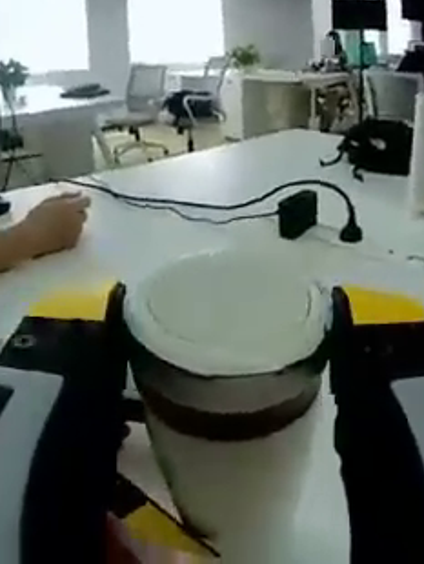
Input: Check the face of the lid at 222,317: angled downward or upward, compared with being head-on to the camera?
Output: up
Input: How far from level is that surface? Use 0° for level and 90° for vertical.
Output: 7 degrees
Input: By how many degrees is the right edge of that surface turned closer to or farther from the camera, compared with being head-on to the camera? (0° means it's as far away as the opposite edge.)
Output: 3 degrees farther
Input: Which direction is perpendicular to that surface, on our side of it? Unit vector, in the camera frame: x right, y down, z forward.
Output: (0.02, -0.76, -0.65)
